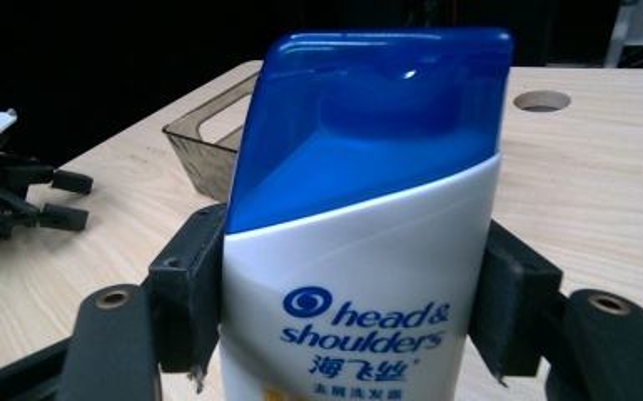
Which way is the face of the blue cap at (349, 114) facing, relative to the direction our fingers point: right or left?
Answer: left
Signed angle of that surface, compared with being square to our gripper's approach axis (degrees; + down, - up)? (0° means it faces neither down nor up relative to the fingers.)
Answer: -3
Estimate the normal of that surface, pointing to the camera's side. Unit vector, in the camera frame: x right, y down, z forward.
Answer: x=-0.12, y=0.26, z=-0.96
